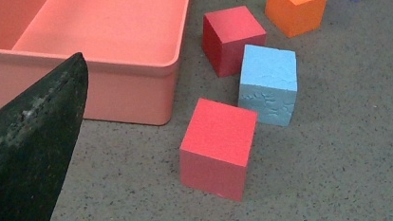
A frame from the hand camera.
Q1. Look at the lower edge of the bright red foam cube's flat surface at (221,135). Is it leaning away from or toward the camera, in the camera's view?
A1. Toward the camera

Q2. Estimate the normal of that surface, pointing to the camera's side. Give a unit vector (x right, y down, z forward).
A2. (0.03, -0.63, -0.78)

